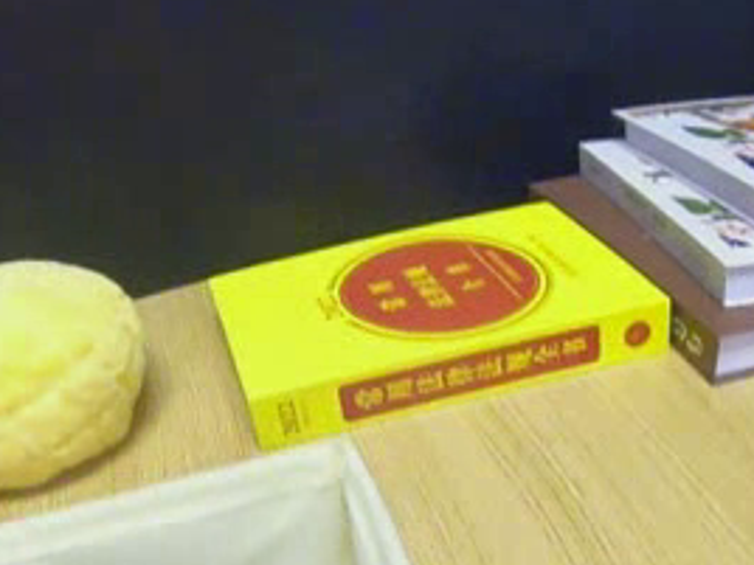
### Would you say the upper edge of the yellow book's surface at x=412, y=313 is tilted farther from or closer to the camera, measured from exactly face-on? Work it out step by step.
Normal (right, down, forward): x=-0.14, y=-0.87, z=-0.47
Result: Farther from the camera

